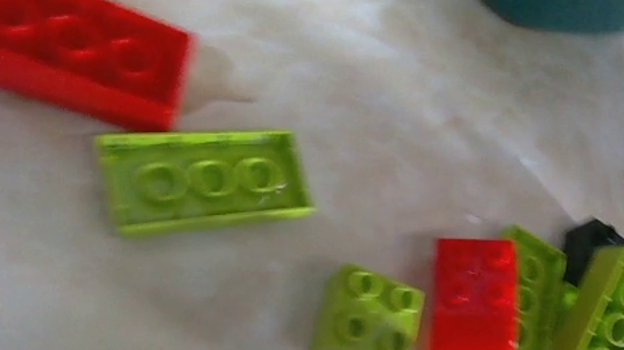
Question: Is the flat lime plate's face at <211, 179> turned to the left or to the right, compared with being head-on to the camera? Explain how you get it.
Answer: Normal (right, down, forward): [0.33, -0.43, -0.84]
Result: To the right.

